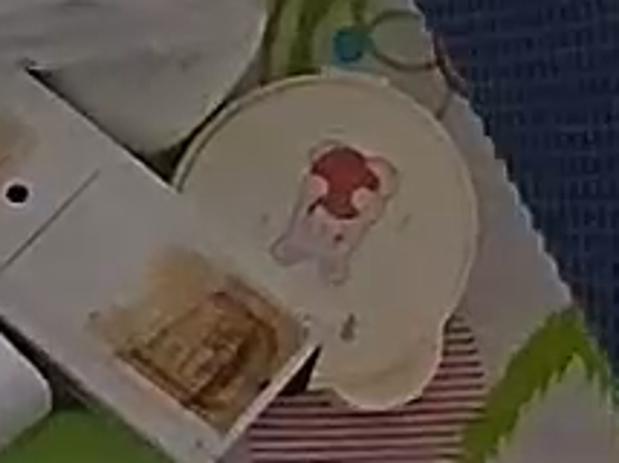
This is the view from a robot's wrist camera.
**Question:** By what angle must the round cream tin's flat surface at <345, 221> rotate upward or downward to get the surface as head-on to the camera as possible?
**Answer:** Turn it down by 10°

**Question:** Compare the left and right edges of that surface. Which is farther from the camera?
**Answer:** Right

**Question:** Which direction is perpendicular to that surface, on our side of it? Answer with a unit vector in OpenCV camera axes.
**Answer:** (0.34, -0.16, -0.93)

